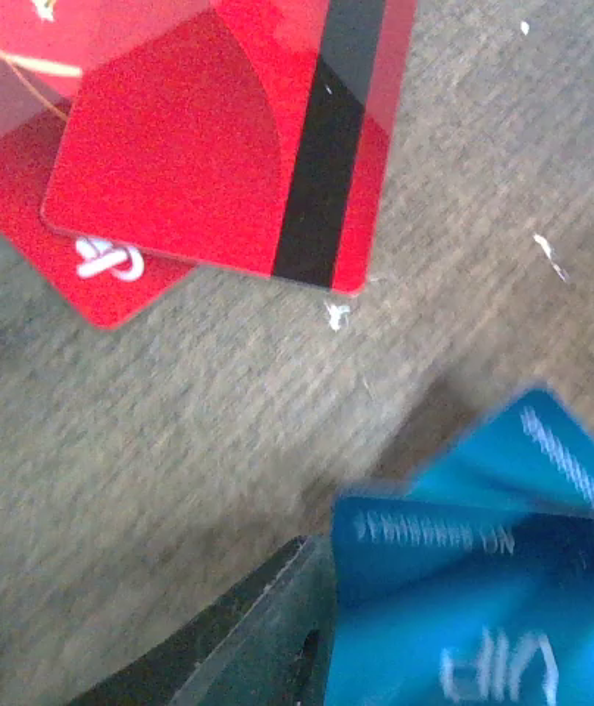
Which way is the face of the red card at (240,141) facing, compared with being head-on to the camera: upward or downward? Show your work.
Normal (right, down, forward): (0.05, -0.14, -0.99)
Result: Up.
